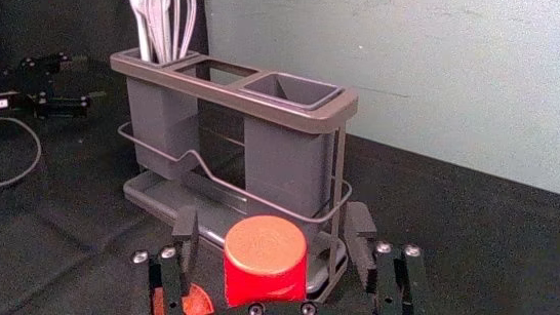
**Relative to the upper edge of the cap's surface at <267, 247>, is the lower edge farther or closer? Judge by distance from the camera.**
Closer

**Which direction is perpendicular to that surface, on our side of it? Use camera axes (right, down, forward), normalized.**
(-0.02, -0.83, -0.56)

